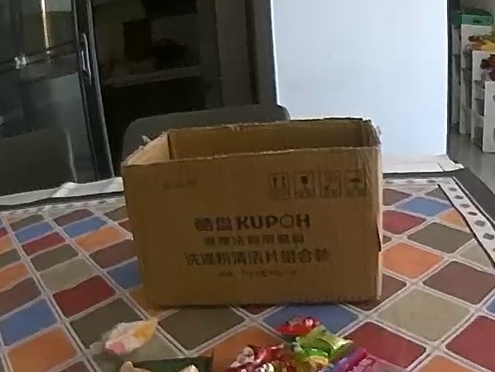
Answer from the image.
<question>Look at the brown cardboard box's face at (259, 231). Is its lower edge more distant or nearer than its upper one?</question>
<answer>More distant.</answer>
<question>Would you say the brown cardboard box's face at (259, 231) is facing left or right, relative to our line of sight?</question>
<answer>Left.</answer>
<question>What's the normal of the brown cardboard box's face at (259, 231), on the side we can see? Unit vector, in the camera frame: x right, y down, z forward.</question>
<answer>[-0.16, 0.33, -0.93]</answer>
